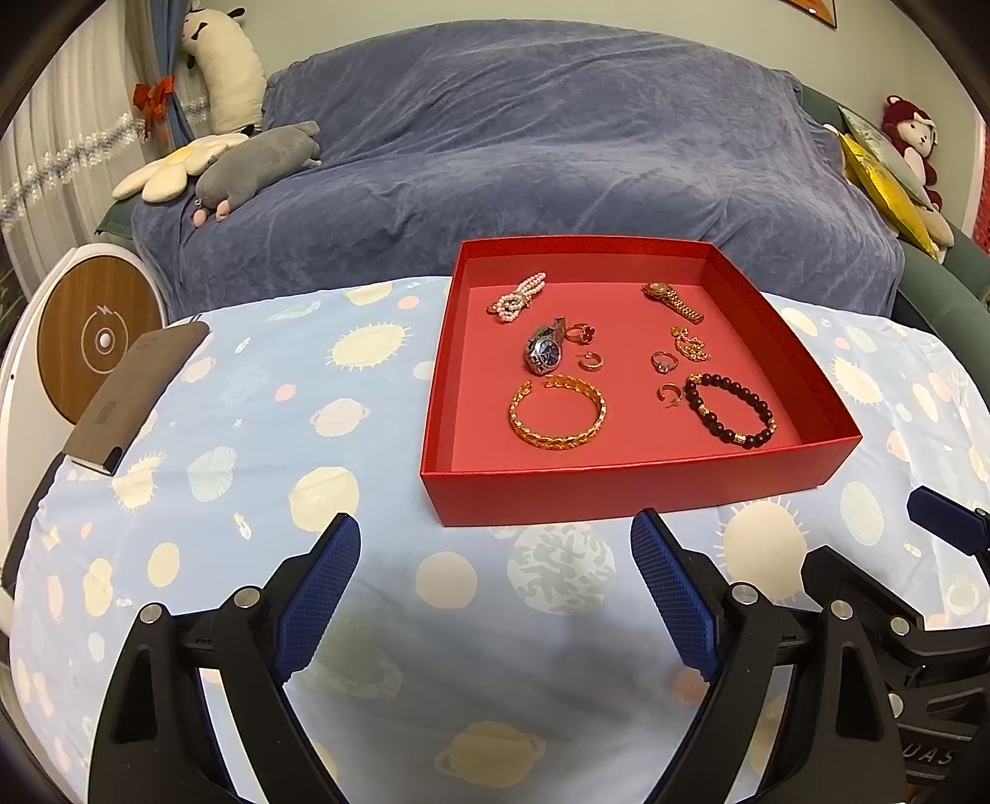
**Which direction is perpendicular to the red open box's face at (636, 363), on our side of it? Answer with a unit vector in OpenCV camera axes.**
[-0.08, -0.68, -0.73]

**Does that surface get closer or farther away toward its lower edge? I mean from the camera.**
closer

